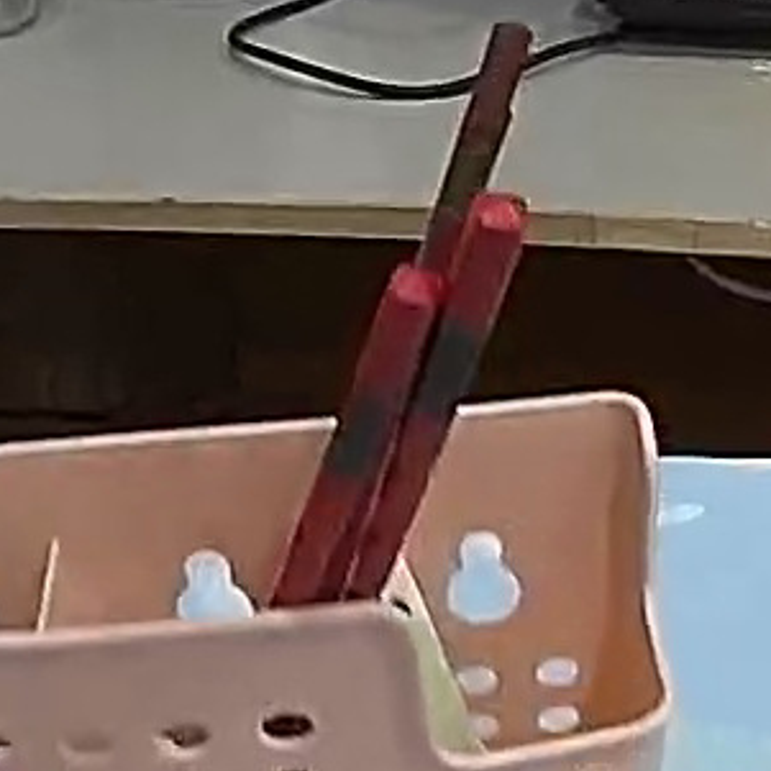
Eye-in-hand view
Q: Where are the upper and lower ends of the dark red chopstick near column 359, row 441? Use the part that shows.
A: column 424, row 268 and column 293, row 614
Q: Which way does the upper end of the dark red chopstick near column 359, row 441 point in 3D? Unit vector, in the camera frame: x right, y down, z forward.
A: x=0.25, y=-0.65, z=-0.72
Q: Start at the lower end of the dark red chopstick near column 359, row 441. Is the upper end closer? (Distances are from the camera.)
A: yes
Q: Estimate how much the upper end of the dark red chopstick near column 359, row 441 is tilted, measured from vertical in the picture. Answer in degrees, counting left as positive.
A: -21
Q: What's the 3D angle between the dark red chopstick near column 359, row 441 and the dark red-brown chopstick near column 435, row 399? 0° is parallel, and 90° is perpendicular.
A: 2 degrees
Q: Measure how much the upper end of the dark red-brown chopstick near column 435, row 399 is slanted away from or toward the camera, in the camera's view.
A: 48 degrees toward
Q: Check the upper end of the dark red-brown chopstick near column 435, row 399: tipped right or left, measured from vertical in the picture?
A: right
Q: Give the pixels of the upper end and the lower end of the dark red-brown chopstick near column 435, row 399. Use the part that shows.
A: column 511, row 196 and column 358, row 602
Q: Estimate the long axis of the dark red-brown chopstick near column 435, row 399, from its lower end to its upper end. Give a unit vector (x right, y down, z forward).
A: x=0.22, y=-0.64, z=-0.73
